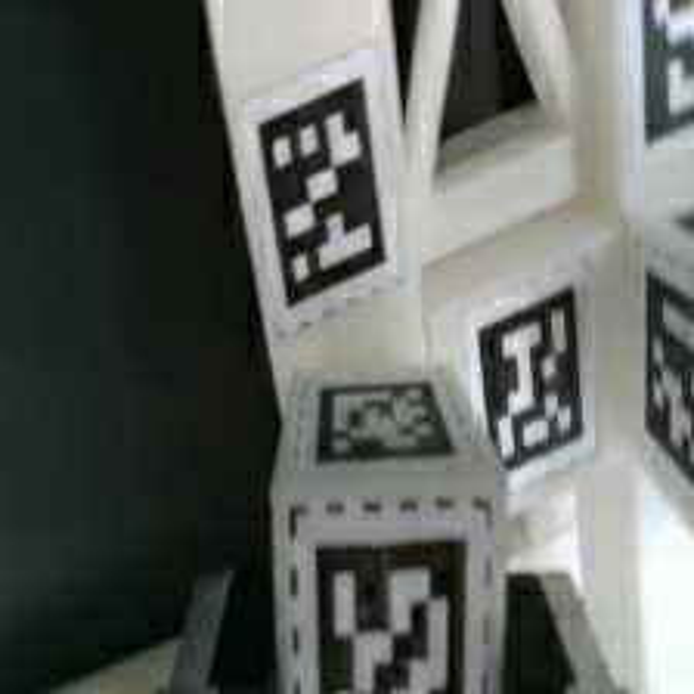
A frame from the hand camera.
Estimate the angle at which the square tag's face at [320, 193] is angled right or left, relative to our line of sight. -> Right by 1°
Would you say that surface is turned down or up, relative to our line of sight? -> Down
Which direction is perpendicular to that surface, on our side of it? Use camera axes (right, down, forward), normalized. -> (0.07, 0.34, -0.94)
